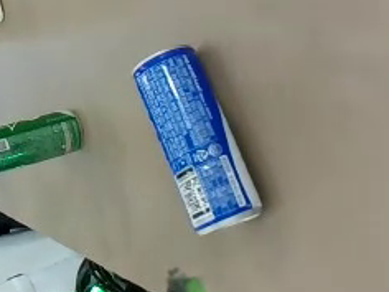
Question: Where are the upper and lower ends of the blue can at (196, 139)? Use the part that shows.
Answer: (159, 52) and (230, 227)

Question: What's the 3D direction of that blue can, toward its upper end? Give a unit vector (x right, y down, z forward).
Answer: (-0.38, -0.91, 0.17)

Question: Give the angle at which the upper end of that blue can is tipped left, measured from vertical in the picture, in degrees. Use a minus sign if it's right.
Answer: 22

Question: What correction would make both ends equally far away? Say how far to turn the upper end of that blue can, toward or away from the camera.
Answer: Turn it 11° toward the camera.

